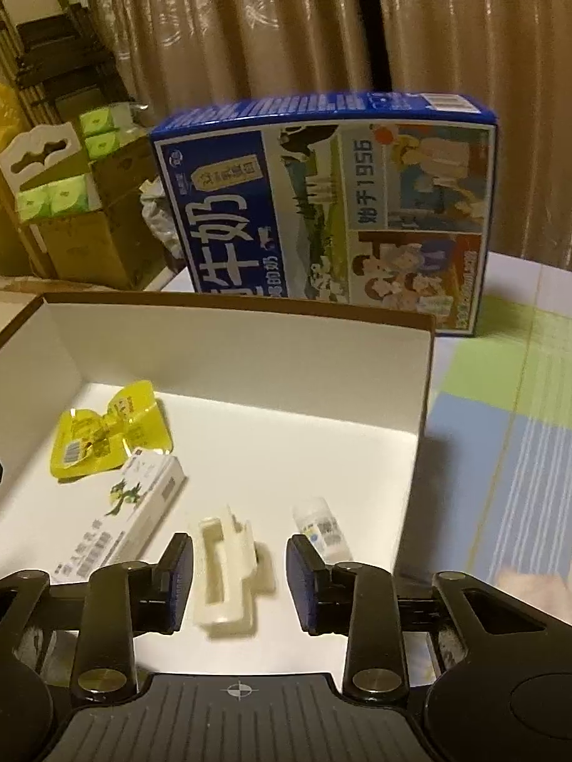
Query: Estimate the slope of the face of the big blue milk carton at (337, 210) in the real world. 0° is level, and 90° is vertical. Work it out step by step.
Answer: Normal (right, down, forward): [-0.11, 0.70, -0.70]
Up: [-0.10, -0.71, -0.70]
Result: 90°
